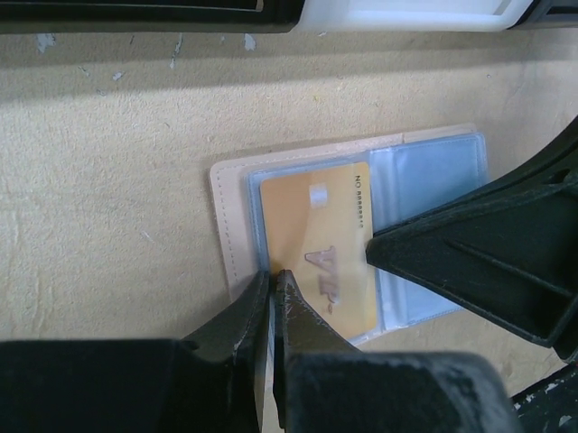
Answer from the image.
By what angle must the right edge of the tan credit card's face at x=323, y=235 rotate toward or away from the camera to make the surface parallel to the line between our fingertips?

turn it 21° toward the camera

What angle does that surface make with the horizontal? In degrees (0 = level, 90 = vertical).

5°

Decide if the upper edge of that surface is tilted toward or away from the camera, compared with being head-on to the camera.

toward the camera

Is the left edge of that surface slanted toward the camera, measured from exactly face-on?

yes

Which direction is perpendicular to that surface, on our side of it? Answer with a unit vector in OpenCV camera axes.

(0.36, 0.08, -0.93)

